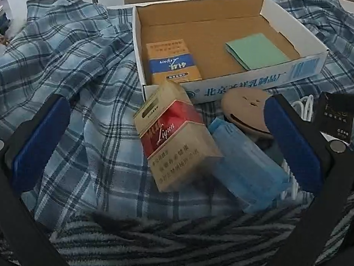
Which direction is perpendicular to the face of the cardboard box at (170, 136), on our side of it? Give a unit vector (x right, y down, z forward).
(-0.70, -0.17, -0.69)
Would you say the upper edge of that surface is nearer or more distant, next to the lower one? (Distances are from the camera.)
more distant
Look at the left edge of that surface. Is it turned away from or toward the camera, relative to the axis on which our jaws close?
away
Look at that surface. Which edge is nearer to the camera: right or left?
right
